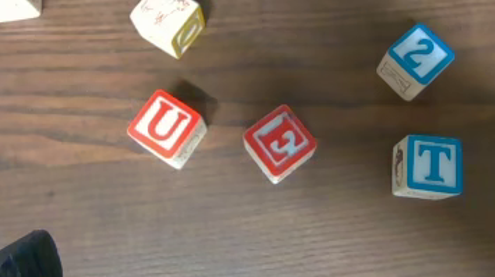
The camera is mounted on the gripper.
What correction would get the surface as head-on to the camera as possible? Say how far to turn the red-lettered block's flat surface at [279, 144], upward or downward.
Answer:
turn it 13° down
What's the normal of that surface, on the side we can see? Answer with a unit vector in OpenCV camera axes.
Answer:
[-0.05, -0.24, -0.97]
